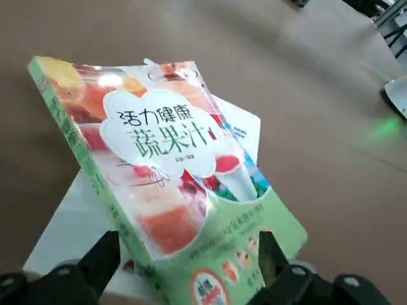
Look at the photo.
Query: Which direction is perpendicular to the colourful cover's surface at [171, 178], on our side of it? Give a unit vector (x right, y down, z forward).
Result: (0.53, -0.45, -0.71)
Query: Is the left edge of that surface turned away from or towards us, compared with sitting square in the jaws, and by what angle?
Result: 33 degrees towards us
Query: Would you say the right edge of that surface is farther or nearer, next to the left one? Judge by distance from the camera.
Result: Farther
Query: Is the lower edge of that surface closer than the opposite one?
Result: Yes
